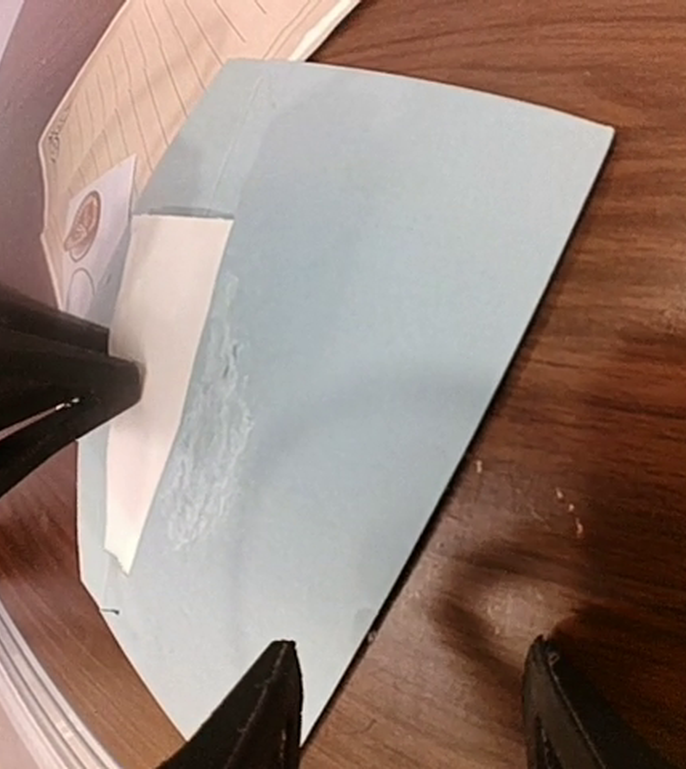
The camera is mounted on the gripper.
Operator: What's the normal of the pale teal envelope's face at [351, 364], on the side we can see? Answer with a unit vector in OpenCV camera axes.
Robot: [-0.63, -0.04, -0.77]
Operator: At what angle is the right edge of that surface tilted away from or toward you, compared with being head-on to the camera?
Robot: toward by 39 degrees
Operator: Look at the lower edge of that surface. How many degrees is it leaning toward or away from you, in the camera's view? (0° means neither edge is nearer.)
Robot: toward by 5 degrees
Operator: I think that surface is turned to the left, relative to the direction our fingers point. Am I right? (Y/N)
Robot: Y
